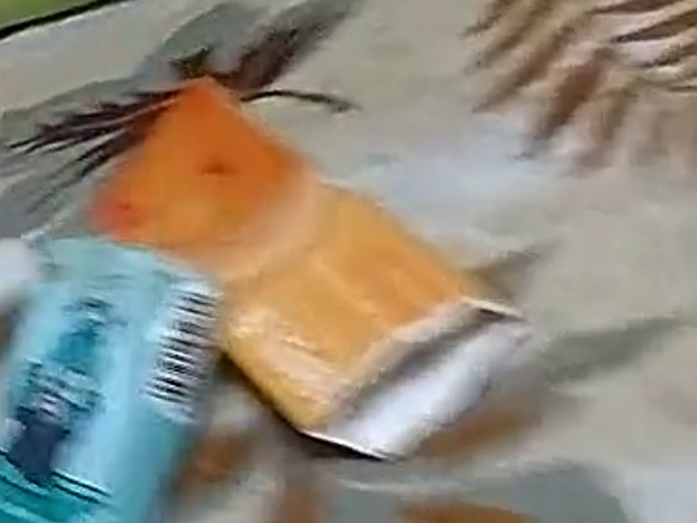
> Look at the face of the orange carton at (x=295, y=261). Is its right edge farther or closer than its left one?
Closer
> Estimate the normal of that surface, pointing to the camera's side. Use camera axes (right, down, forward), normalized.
[-0.35, -0.44, -0.82]
